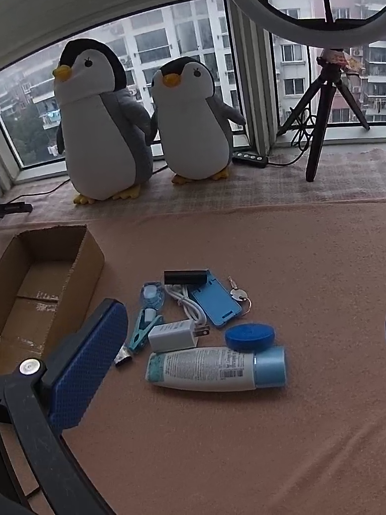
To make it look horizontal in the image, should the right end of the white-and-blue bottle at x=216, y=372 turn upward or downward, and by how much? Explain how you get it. Ends: right x=286, y=369; left x=145, y=369
Result: 0 degrees
